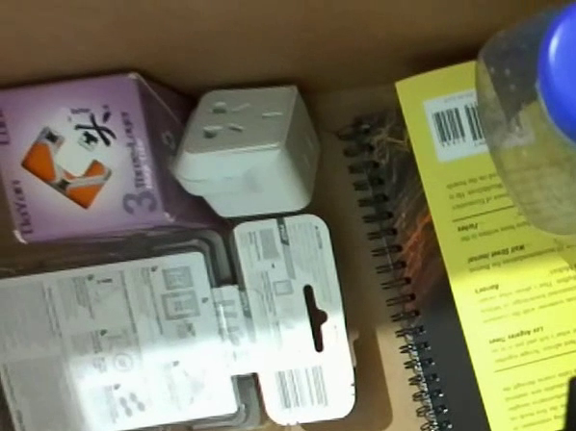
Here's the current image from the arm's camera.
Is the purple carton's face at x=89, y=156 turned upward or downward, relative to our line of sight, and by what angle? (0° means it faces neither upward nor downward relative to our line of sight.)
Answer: 5 degrees upward
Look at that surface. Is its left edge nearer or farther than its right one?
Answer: farther
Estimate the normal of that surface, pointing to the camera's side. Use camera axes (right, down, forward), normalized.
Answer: [-0.35, -0.02, -0.93]
